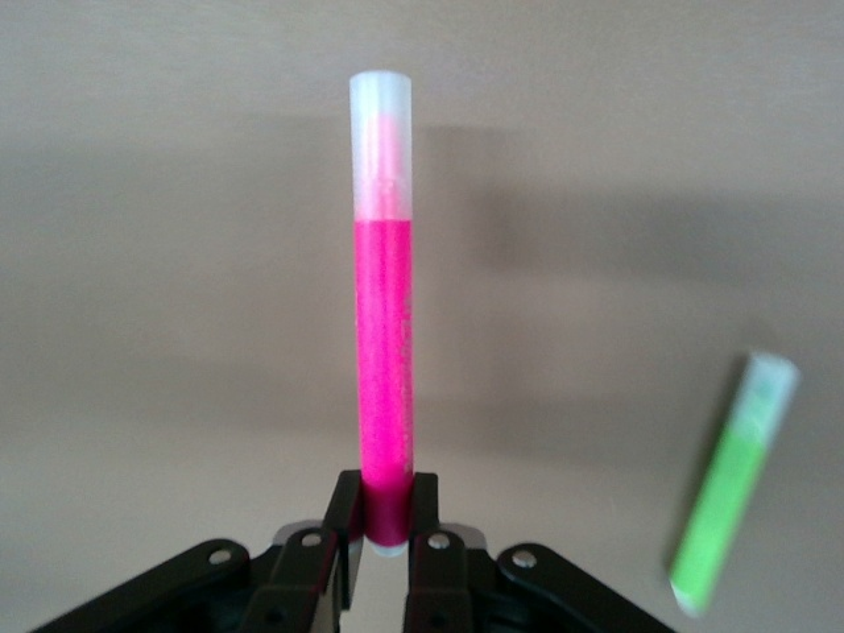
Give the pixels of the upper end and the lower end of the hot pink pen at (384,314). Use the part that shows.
(379,72) and (390,554)
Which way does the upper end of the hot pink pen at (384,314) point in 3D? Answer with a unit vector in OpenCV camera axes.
(-0.01, -0.99, -0.17)
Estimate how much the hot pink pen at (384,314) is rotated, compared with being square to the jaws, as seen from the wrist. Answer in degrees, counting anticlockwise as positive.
0
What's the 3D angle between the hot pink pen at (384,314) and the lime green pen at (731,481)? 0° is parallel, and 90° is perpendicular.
13°
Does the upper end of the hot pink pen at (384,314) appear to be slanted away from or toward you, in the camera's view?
Toward me
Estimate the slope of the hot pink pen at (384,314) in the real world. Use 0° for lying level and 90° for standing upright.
11°
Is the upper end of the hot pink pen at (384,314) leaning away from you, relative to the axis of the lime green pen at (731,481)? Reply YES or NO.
YES
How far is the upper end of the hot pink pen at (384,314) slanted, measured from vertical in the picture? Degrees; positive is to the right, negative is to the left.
-1
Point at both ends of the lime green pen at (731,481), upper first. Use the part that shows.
(778,356) and (682,609)
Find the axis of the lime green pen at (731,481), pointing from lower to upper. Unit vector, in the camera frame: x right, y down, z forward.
(0.09, -0.93, -0.35)
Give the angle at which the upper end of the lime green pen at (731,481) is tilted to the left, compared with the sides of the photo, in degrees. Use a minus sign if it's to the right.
-21
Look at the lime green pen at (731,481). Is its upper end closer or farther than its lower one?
Closer
